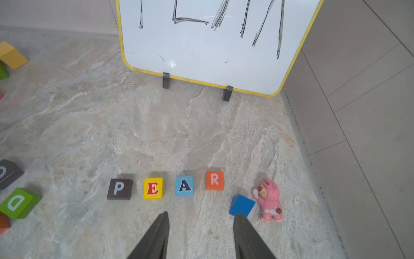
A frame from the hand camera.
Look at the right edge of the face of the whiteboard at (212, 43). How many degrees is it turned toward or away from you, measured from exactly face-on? 4 degrees away from me
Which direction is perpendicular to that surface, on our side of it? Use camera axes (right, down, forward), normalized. x=0.03, y=0.57, z=-0.82
